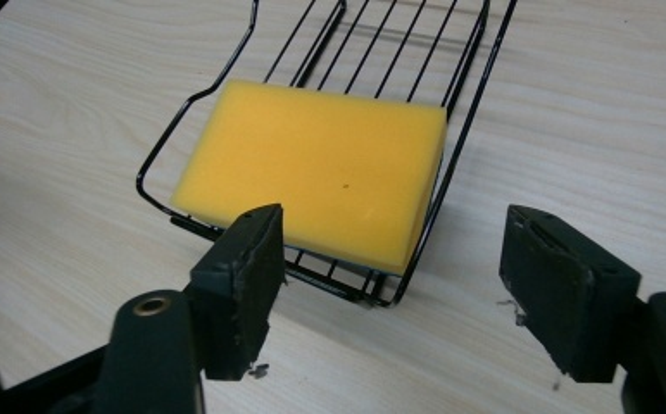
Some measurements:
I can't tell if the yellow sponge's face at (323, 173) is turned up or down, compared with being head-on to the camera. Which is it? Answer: up
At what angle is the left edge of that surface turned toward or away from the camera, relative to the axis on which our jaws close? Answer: away by 13 degrees
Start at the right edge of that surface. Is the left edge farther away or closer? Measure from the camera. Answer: farther away
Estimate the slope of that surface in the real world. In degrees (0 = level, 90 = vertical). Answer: 1 degree
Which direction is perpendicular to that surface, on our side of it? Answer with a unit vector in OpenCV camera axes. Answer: x=-0.28, y=-0.35, z=-0.90
